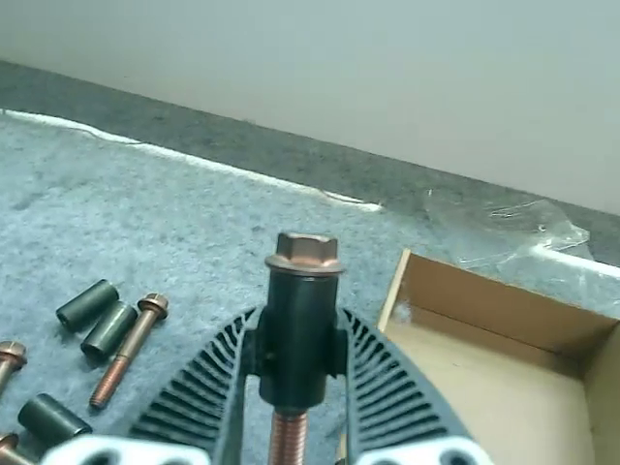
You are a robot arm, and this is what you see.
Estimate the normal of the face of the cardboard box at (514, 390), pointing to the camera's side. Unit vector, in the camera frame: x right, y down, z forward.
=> [0.10, -0.74, -0.66]
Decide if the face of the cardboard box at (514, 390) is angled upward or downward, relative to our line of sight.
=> up
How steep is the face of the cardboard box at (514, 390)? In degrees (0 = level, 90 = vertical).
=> 1°
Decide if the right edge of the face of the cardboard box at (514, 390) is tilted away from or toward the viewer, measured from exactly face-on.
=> away
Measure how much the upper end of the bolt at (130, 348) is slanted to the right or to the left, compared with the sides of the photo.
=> 31° right
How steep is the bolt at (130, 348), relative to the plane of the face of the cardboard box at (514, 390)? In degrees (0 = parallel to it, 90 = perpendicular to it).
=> 4°
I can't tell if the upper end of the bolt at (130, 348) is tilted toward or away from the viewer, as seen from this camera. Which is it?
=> away
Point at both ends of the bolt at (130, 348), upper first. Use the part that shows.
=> (161, 295) and (95, 408)
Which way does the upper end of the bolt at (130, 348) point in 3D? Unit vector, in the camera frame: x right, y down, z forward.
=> [0.23, -0.68, 0.69]
